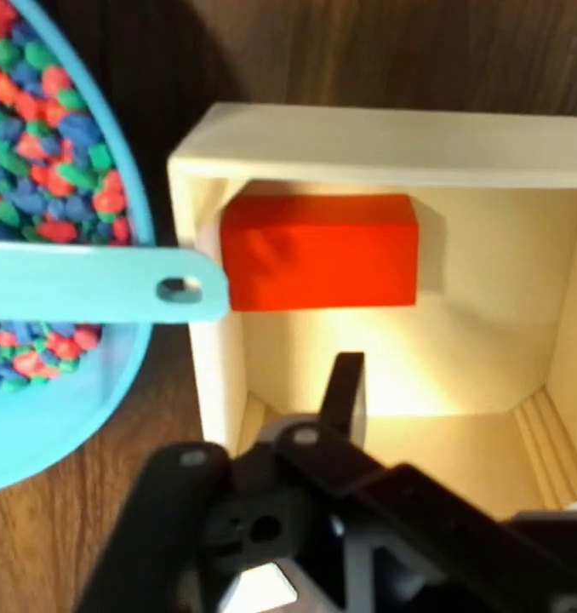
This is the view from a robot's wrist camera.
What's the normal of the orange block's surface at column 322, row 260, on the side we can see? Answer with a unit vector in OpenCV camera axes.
[0.01, 0.53, -0.85]

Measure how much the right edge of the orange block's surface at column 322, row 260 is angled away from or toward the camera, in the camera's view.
3 degrees away from the camera

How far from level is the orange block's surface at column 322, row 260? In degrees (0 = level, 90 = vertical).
4 degrees

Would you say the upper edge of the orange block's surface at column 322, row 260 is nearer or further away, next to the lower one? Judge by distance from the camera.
nearer

